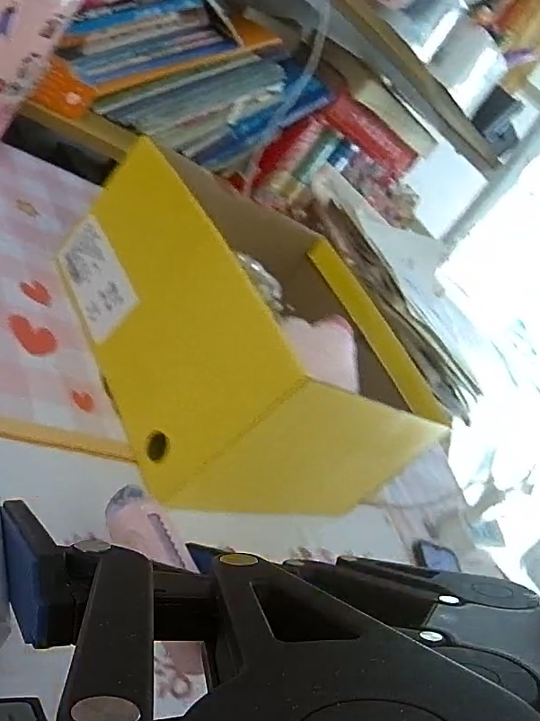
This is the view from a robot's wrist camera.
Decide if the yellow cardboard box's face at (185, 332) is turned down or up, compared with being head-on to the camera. Up.
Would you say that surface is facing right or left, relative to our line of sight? Left.
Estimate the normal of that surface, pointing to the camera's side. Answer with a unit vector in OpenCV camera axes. (-0.57, -0.18, -0.81)
